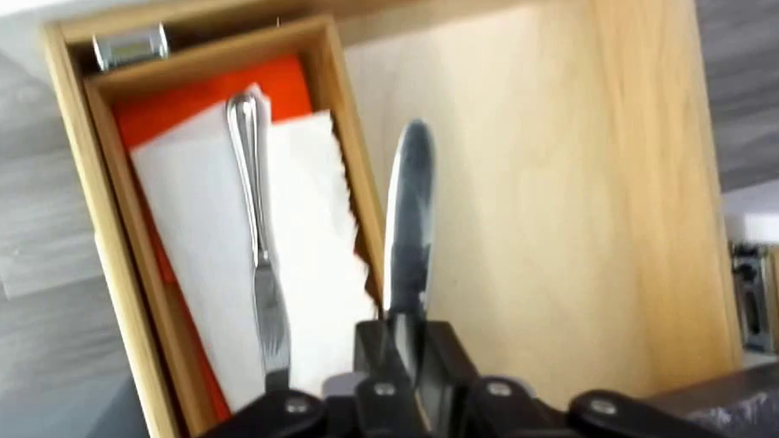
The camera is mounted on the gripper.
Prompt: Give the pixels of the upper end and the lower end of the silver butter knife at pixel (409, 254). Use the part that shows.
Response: (415, 120) and (403, 384)

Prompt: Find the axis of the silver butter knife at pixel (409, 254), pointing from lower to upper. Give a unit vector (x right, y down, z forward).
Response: x=0.02, y=-0.99, z=-0.13

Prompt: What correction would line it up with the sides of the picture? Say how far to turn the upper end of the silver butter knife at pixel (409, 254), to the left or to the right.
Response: turn it 3° left

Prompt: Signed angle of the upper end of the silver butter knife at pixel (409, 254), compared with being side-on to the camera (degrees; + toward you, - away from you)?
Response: 11

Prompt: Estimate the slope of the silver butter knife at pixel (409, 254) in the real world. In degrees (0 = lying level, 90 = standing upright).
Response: 6°

